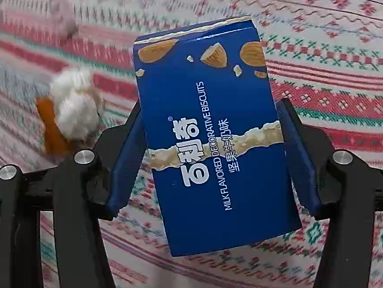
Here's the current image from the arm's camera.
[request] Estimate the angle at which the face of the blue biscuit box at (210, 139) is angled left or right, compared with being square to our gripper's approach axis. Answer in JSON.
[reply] {"direction": "right", "degrees": 1}
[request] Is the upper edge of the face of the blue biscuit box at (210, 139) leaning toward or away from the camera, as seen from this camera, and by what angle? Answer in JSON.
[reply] {"direction": "none", "degrees": 0}
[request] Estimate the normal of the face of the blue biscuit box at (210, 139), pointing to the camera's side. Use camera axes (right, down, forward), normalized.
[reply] [-0.07, 0.02, -1.00]
